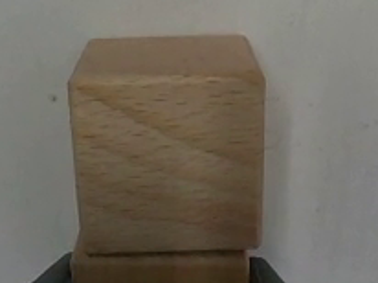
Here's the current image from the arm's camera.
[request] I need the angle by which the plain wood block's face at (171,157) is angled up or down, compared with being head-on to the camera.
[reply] down by 22°
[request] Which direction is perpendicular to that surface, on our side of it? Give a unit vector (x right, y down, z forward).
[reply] (0.02, 0.36, -0.93)
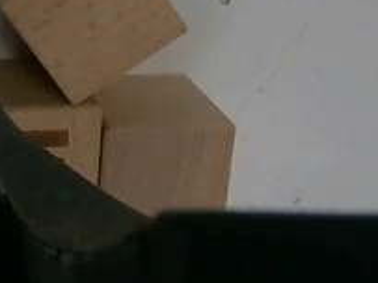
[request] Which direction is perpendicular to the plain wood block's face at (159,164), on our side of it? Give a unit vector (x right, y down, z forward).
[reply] (0.38, 0.43, -0.82)
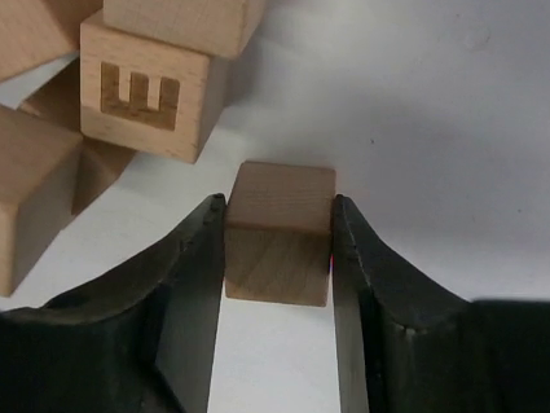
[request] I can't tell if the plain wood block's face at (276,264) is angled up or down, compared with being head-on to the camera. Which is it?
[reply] down
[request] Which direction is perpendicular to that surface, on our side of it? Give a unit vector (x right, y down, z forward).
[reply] (-0.09, 0.60, -0.80)
